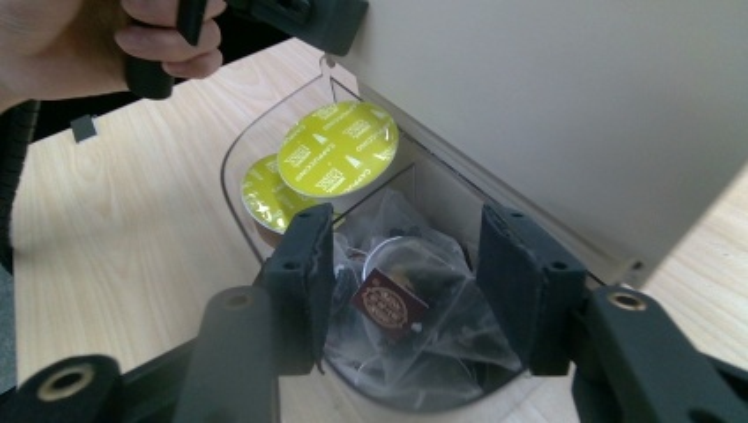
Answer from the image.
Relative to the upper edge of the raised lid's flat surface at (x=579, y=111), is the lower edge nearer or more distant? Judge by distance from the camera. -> More distant
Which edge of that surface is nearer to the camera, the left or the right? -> Right
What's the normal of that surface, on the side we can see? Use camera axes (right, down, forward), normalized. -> [-0.82, 0.38, -0.43]
